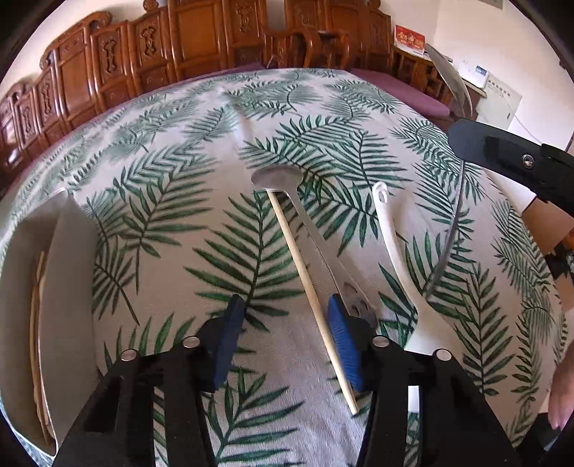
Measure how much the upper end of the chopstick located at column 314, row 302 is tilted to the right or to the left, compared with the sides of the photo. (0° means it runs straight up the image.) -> Left by 21°.
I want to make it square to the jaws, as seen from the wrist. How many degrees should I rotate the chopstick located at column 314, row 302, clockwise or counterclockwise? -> Turn it CW by 25°.
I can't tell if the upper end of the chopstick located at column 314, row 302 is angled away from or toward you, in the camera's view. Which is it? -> Away.
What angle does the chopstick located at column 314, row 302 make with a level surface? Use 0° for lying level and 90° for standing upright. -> 1°.
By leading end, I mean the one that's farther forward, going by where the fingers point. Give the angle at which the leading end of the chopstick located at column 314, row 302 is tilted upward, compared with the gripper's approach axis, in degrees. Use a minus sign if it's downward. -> 44
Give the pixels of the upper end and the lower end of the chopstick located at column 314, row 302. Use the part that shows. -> column 270, row 189 and column 355, row 414
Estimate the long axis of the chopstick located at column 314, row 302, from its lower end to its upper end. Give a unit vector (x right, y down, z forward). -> x=-0.30, y=-0.79, z=0.53
